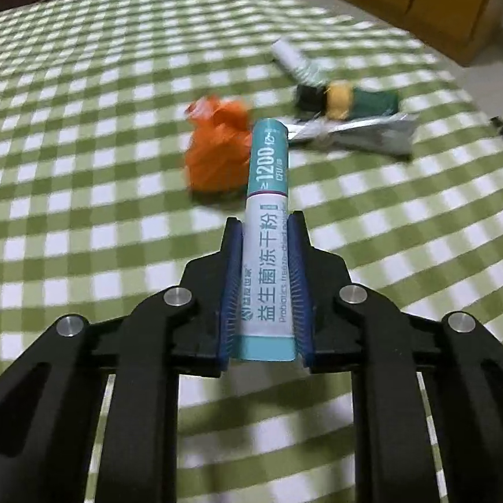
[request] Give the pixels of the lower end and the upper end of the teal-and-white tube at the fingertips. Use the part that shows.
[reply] (263,361) and (266,118)
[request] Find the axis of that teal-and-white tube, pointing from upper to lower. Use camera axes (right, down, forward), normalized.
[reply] [-0.03, 0.92, -0.39]
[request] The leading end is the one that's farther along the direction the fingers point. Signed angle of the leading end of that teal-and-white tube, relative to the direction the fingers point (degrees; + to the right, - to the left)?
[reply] 1
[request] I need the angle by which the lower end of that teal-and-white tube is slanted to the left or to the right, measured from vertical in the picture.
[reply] left by 1°
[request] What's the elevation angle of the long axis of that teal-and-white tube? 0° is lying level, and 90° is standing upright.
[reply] 4°
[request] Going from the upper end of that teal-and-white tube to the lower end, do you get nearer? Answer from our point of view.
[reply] yes
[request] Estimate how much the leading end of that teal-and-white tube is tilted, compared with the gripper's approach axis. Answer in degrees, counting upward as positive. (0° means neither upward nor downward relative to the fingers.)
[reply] 34
